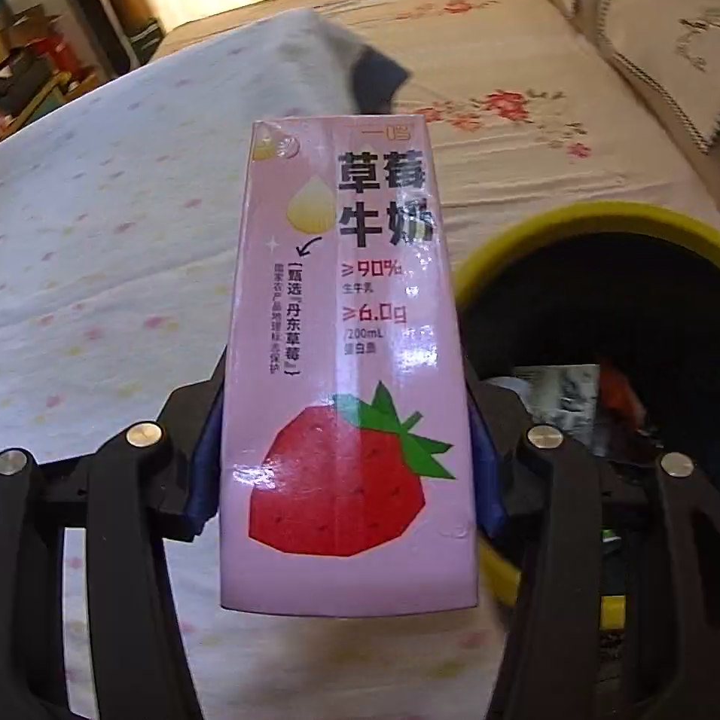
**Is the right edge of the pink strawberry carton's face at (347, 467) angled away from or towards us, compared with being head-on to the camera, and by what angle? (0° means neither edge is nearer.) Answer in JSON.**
{"direction": "towards", "degrees": 1}

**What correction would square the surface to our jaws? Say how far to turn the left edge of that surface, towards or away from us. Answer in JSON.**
{"turn": "towards", "degrees": 2}

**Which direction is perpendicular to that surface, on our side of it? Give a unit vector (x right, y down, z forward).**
[0.01, -0.36, -0.93]

